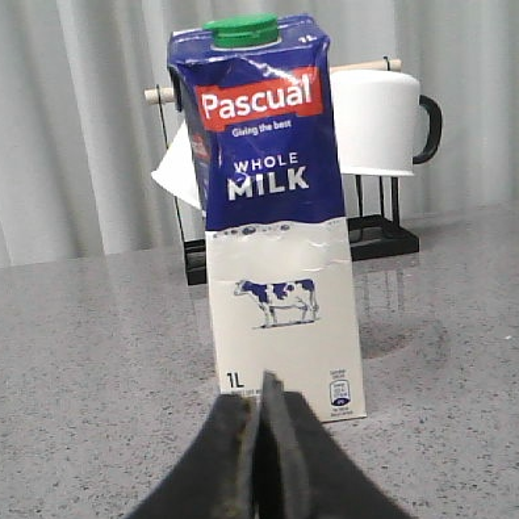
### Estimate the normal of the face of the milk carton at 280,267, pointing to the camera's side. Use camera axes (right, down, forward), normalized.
x=0.08, y=0.29, z=-0.95

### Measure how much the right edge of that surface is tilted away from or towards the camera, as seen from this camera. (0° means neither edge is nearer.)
Away from the camera by 7 degrees

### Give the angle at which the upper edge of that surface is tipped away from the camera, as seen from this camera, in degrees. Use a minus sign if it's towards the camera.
-18

